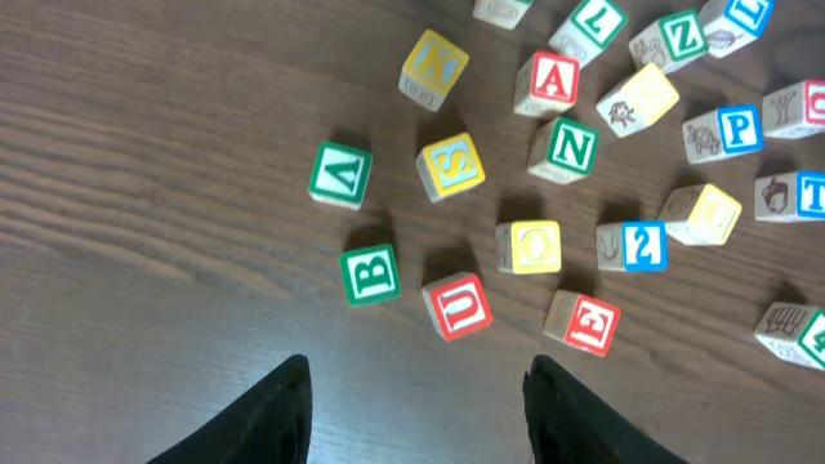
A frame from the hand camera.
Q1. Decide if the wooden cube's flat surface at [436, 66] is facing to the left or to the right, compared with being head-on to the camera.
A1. Right.

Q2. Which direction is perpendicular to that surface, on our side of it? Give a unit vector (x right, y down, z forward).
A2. x=0.12, y=-0.04, z=-0.99

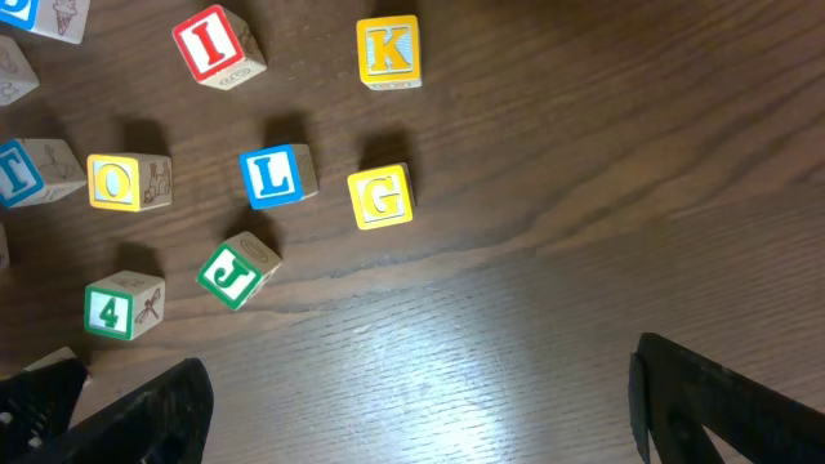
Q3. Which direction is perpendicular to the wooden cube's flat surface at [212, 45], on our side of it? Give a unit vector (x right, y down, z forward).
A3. x=-0.06, y=0.21, z=-0.98

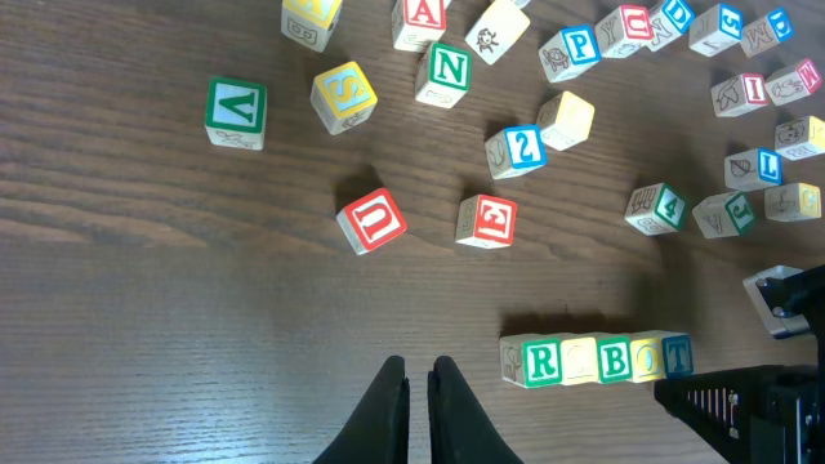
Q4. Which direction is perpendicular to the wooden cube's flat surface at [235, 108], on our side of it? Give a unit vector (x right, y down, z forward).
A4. x=0.30, y=-0.12, z=-0.95

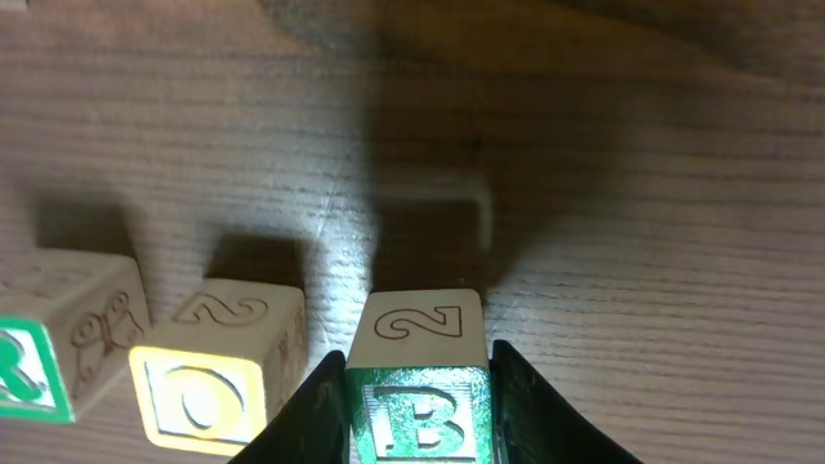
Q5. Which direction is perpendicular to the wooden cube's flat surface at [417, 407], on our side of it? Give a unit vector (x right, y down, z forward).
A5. x=-0.06, y=0.33, z=-0.94

